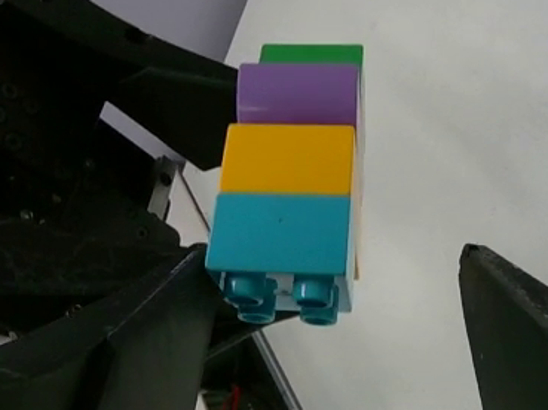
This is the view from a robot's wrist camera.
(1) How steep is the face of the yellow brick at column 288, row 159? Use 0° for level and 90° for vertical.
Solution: 48 degrees
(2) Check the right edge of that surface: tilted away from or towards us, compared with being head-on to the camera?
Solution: towards
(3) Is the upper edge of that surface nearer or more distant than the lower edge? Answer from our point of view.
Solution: more distant
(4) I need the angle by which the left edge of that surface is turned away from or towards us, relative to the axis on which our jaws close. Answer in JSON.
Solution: {"direction": "away", "degrees": 5}
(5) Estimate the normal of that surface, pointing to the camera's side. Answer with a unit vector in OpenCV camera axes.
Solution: [-0.20, -0.43, -0.88]
